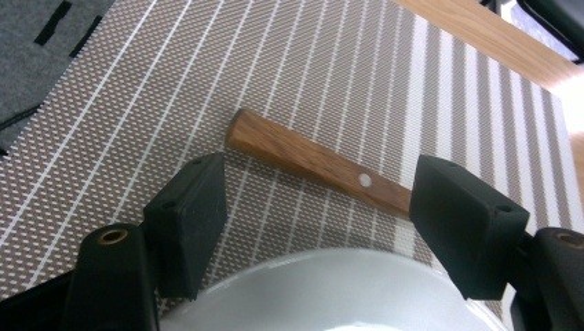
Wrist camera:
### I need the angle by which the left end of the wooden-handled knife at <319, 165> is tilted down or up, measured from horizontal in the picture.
up by 25°

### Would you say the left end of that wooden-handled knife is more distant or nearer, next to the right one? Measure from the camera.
nearer

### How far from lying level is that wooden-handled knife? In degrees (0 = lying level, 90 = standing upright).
4°

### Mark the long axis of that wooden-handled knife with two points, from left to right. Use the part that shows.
<231, 124> and <413, 208>

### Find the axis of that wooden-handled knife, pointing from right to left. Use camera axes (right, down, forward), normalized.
[-0.88, -0.39, -0.27]

